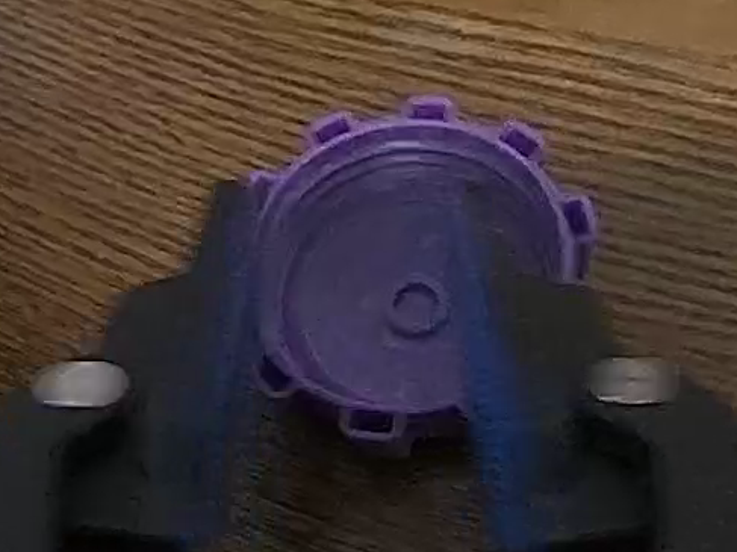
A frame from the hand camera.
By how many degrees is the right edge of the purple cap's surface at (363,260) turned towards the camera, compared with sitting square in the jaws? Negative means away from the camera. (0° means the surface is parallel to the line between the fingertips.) 8
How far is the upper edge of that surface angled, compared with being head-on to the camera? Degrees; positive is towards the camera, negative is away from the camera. -21
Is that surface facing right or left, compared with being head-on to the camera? left
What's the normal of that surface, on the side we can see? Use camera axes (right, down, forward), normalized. x=-0.13, y=-0.35, z=-0.93
